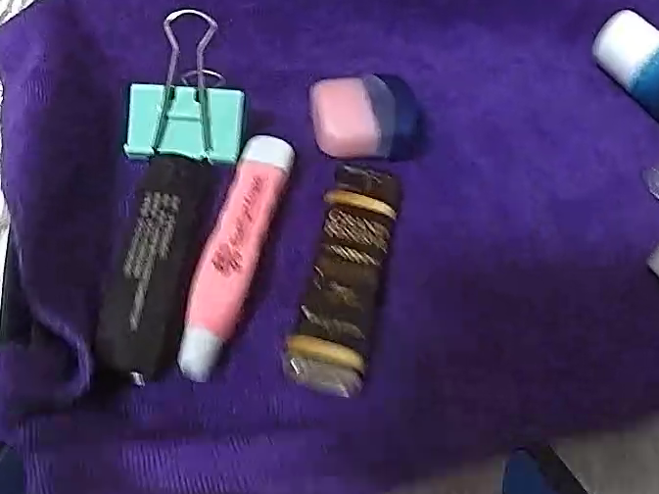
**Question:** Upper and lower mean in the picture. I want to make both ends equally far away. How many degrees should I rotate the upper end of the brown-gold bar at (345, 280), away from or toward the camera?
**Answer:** turn it toward the camera by 34 degrees

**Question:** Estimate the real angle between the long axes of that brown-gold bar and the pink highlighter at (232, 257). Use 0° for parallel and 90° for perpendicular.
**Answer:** 2 degrees

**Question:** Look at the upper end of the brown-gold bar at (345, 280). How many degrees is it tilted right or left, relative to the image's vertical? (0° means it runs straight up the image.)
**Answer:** right by 12 degrees

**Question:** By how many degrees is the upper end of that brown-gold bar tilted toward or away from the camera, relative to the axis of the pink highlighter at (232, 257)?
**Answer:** away from the camera by 2 degrees

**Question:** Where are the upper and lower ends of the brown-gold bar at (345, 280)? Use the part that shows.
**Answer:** (367, 167) and (321, 392)

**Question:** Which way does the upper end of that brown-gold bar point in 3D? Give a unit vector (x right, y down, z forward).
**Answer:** (0.18, -0.80, 0.58)

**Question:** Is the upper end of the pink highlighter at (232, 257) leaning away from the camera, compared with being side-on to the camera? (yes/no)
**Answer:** yes

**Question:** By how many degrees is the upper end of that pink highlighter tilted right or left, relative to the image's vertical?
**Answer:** right by 19 degrees

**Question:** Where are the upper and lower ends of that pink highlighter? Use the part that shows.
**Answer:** (274, 137) and (190, 378)

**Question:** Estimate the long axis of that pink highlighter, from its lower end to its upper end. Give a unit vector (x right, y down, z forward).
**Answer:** (0.20, -0.81, 0.55)

